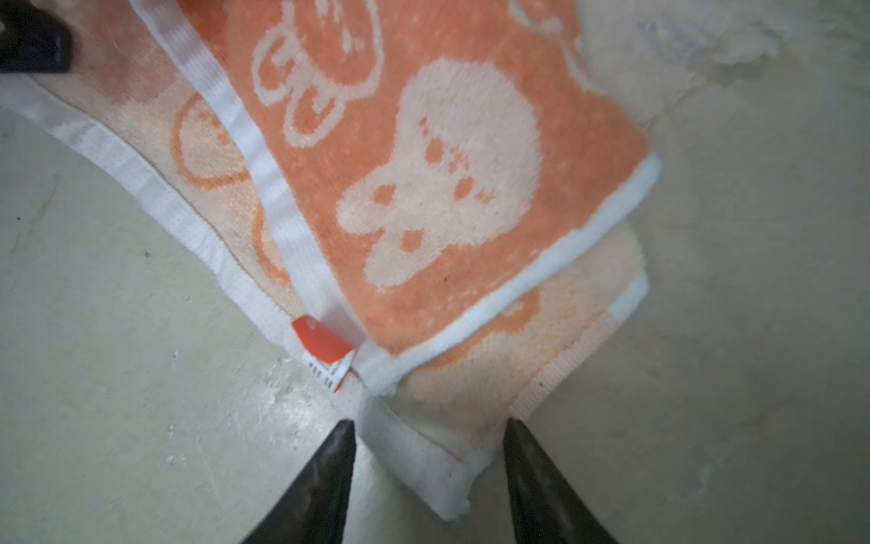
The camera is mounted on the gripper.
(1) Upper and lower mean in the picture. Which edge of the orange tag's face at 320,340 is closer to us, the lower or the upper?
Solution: lower
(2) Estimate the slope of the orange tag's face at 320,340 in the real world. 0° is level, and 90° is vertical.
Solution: 41 deg
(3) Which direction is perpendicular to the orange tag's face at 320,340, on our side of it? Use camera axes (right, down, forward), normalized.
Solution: x=0.10, y=-0.71, z=-0.69
